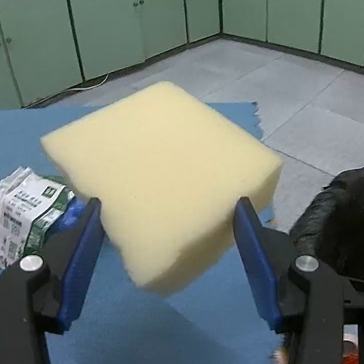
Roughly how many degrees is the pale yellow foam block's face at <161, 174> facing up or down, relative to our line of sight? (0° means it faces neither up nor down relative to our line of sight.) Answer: Up by 37 deg
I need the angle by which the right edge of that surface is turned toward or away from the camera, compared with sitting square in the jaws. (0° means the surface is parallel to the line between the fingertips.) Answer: Toward by 3 deg
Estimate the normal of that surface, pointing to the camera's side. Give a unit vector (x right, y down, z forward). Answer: (-0.01, -0.58, -0.82)
